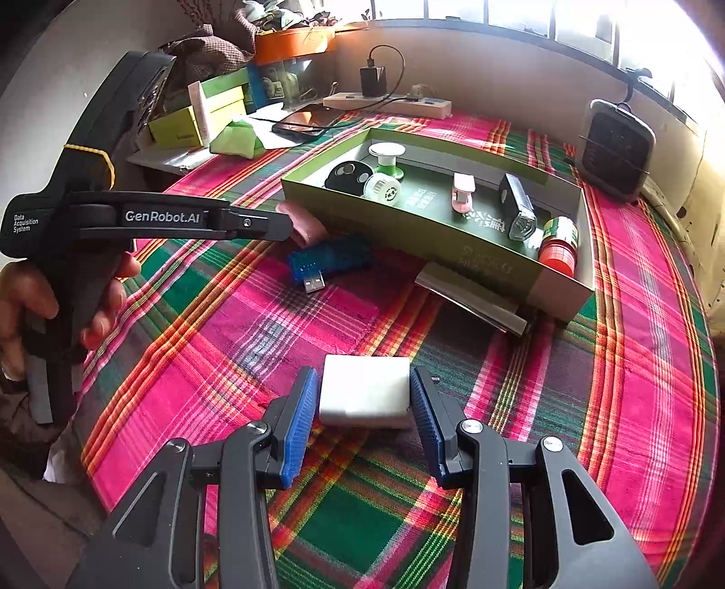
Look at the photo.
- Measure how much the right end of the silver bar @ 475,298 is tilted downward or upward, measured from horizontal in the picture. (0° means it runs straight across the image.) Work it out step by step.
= Ends: right 527,330; left 420,268
Result: 30 deg down
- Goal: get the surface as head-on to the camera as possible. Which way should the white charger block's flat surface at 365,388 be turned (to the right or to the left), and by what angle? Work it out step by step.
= Normal (right, down, forward): (0.00, -0.62, -0.78)
Result: Turn it 1 deg left
